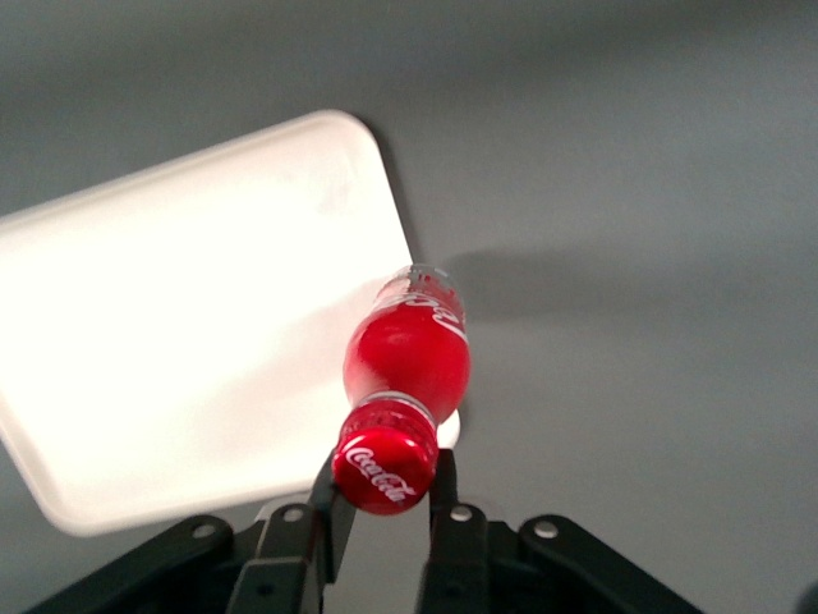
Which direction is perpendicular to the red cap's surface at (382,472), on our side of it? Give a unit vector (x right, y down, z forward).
x=-0.09, y=0.27, z=-0.96
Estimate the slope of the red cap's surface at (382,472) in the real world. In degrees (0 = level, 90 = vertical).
1 degree
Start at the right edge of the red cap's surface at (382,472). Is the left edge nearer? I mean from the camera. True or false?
false
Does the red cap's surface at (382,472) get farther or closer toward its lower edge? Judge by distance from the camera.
farther
